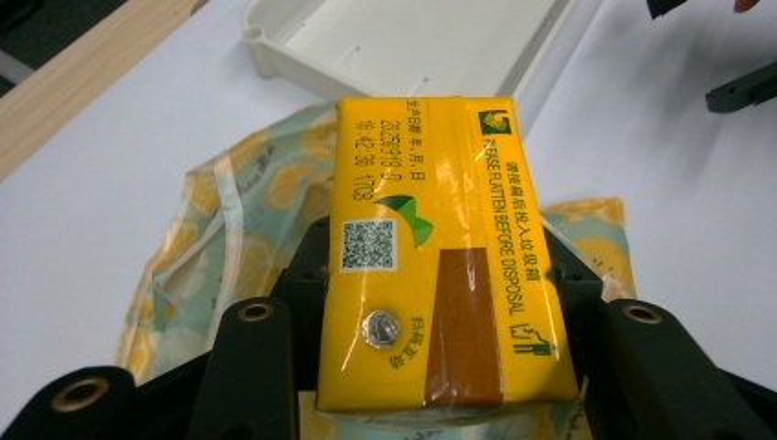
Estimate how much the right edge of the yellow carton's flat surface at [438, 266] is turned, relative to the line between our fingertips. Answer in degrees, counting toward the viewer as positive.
-2
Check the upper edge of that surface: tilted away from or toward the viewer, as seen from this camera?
Away.
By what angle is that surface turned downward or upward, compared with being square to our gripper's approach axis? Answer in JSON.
{"direction": "up", "degrees": 43}
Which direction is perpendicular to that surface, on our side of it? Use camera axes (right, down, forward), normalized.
x=0.04, y=-0.43, z=-0.90
